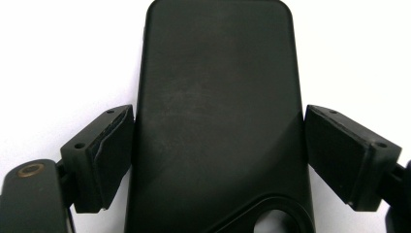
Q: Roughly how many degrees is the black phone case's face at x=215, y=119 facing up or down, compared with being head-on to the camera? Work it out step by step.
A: Normal (right, down, forward): [0.04, -0.24, -0.97]
Result: 13 degrees up.
